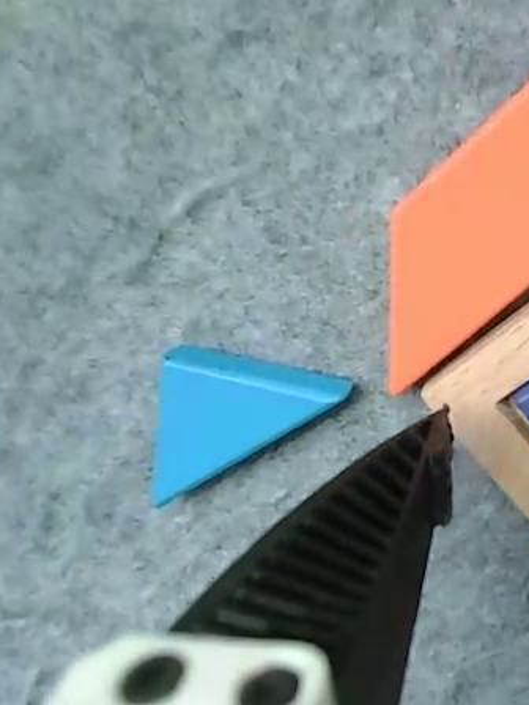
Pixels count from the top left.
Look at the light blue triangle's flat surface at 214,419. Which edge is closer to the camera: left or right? Right.
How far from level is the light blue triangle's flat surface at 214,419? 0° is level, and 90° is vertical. 1 degree.
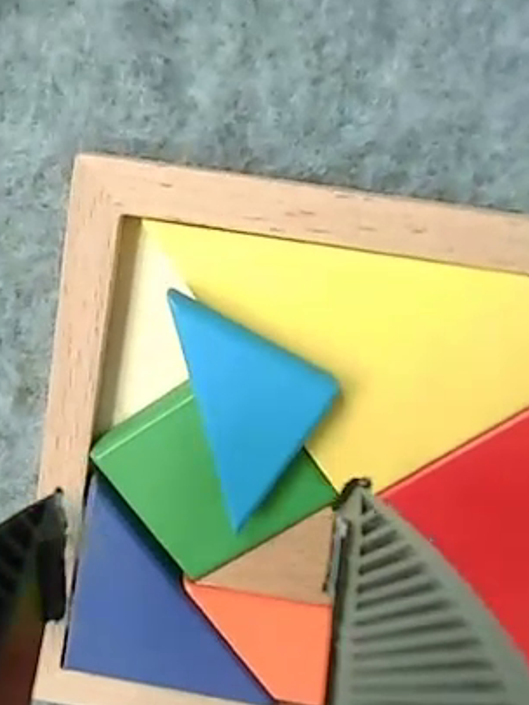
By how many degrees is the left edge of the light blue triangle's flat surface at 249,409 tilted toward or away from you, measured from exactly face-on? Away by 3 degrees.
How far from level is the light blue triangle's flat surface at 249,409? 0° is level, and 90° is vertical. 5 degrees.
